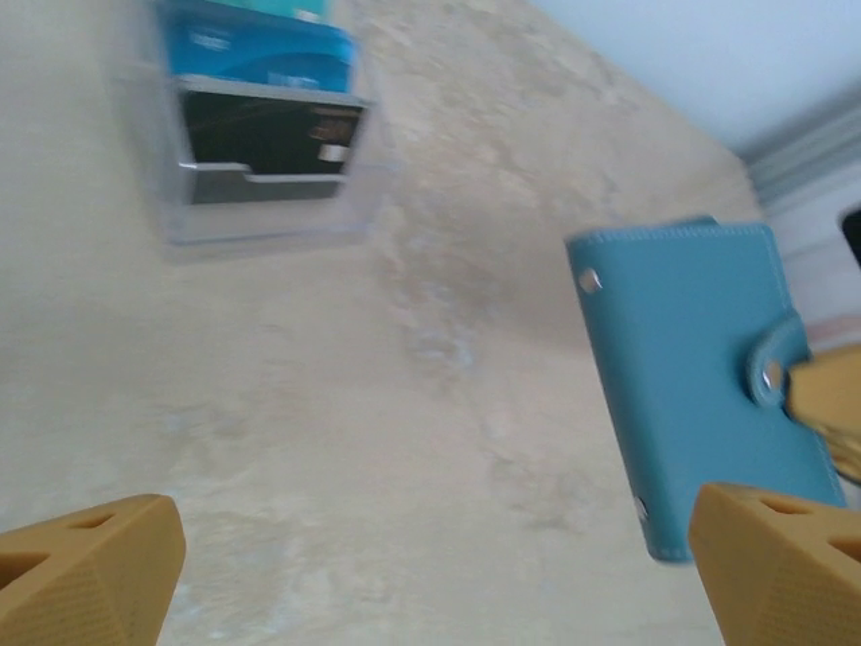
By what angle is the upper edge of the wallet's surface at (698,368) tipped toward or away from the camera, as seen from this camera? 7° away from the camera
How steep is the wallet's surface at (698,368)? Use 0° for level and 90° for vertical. 24°
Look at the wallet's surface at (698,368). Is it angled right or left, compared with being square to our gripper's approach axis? right
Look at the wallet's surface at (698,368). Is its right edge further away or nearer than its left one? further away
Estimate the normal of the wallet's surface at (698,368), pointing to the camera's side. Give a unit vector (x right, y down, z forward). (0.27, -0.16, -0.95)
